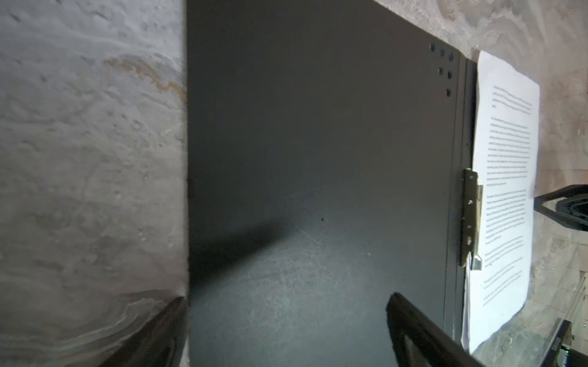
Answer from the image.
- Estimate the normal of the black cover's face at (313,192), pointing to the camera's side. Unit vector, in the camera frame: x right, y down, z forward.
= [0.49, 0.02, -0.87]
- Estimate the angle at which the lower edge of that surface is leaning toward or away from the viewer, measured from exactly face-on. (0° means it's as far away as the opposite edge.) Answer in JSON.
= {"direction": "away", "degrees": 4}
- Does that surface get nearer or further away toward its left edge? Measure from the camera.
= nearer
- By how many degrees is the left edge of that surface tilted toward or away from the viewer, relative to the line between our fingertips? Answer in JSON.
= {"direction": "toward", "degrees": 27}
